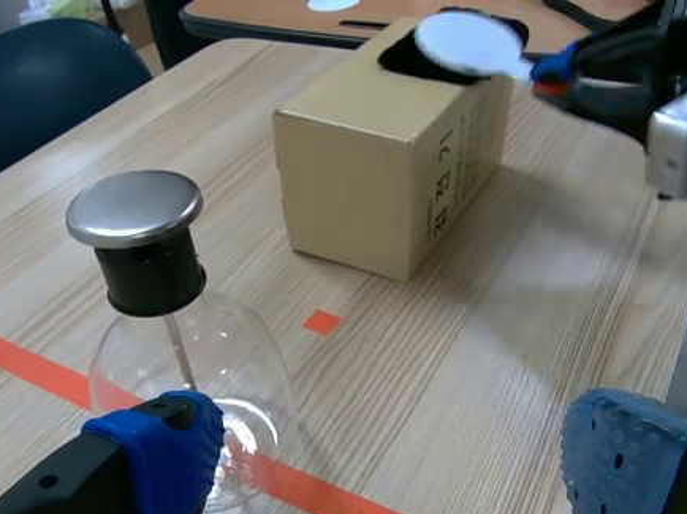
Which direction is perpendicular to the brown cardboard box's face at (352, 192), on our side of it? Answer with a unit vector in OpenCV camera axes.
[-0.52, 0.49, -0.70]

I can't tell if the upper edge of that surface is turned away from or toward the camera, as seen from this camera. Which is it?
Toward.

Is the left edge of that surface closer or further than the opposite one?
Further.

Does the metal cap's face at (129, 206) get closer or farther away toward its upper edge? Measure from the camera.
Farther away.

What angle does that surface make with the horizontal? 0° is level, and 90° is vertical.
3 deg.

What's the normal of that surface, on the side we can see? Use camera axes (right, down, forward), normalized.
[-0.02, -0.80, -0.59]

